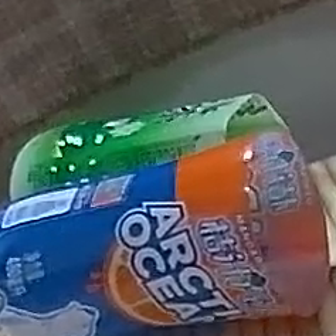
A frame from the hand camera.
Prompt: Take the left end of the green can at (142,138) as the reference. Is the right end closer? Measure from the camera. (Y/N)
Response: Y

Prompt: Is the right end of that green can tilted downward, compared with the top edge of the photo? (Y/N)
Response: N

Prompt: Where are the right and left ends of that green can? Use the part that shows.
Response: (281,111) and (5,173)

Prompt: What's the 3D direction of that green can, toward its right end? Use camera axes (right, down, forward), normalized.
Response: x=0.85, y=-0.18, z=-0.50

